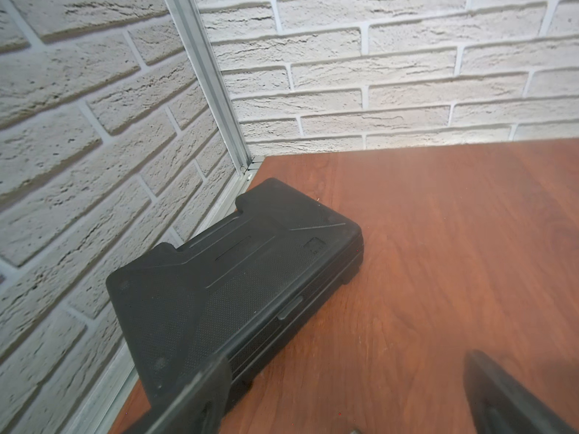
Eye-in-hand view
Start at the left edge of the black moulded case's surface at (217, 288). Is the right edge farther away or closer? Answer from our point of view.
Closer

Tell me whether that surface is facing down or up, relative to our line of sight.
Up

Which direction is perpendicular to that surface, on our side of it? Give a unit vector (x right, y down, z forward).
x=-0.33, y=-0.73, z=-0.60

